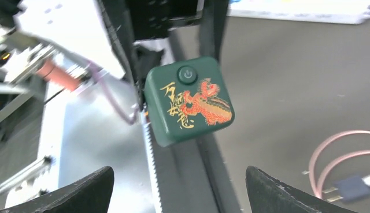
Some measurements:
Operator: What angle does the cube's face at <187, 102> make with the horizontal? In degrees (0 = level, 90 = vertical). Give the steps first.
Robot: Normal (right, down, forward): x=0.21, y=-0.26, z=-0.94
Up: x=-0.50, y=-0.49, z=-0.72
Result: 46°
